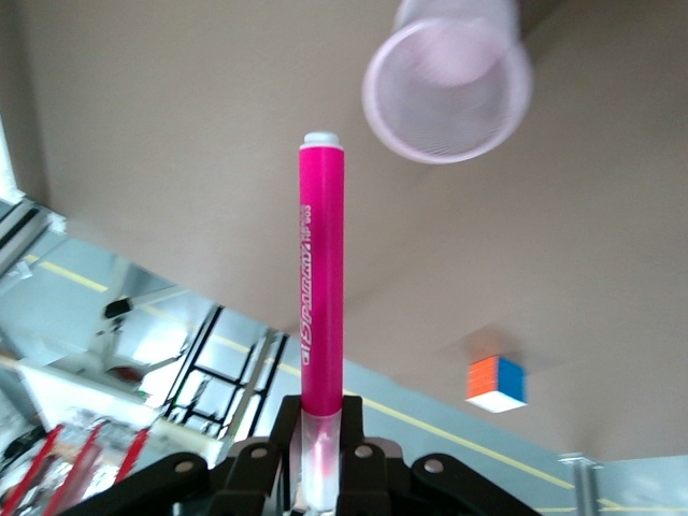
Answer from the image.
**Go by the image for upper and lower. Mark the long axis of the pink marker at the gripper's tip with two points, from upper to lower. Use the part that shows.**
(322, 132) and (319, 511)

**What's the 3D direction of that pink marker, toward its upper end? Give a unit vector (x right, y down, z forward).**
(0.02, -0.99, -0.16)

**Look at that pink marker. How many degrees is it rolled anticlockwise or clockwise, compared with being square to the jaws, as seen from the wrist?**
clockwise by 2°

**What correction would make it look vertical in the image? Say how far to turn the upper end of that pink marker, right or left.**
turn it left by 1°

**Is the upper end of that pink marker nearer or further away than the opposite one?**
nearer

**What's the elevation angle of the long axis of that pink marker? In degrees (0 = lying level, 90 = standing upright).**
42°

